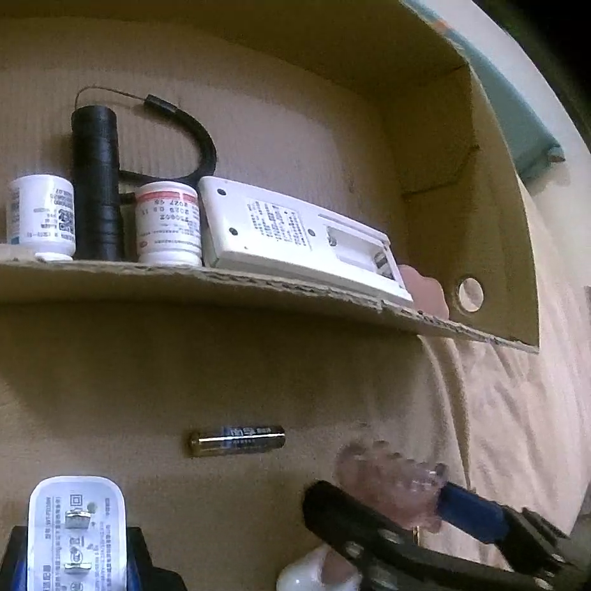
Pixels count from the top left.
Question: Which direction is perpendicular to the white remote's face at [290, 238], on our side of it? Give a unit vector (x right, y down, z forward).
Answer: [0.58, -0.49, -0.66]

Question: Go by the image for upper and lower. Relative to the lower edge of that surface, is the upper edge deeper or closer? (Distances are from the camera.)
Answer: deeper

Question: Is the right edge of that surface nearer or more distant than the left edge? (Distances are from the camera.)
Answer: more distant

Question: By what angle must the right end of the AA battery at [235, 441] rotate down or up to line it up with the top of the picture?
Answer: turn it 4 degrees down

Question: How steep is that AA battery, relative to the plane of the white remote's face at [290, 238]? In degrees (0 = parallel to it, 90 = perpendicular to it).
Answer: 2 degrees

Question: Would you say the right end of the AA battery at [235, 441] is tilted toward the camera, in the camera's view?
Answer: no

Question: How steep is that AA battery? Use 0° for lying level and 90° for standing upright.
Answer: 0 degrees

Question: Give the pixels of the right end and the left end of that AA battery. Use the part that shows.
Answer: [285, 437] and [185, 444]

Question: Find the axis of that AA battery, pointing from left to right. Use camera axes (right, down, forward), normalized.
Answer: [0.80, 0.07, 0.59]

